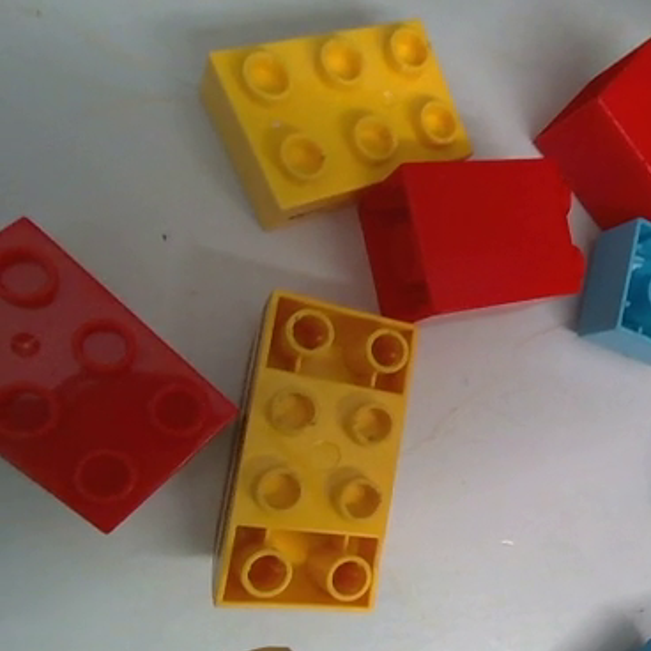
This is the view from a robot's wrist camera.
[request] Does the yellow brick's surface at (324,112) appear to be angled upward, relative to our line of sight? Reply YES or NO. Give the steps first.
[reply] Normal (right, down, forward): (0.22, -0.14, -0.96)
Result: YES
